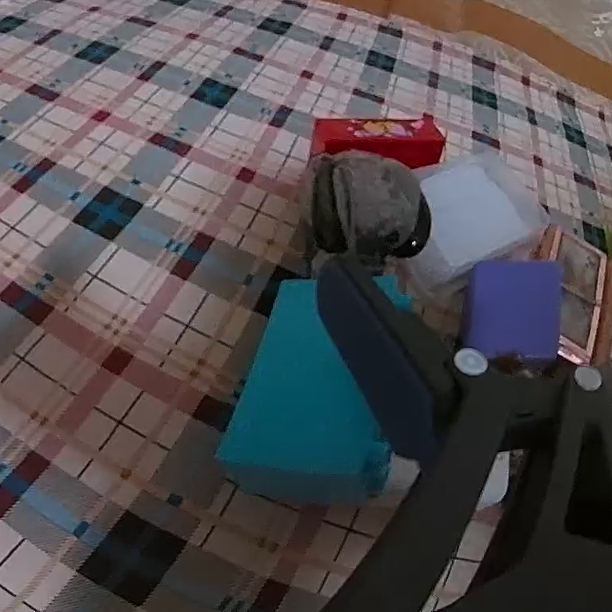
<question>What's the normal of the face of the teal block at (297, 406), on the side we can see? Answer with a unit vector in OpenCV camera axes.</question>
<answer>x=-0.03, y=-0.51, z=-0.86</answer>
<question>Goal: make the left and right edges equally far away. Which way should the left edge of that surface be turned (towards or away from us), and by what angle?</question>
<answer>Turn it 1° towards us</answer>
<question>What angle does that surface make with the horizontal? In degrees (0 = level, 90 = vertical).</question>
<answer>18°</answer>
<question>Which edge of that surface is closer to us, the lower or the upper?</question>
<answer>The lower edge</answer>
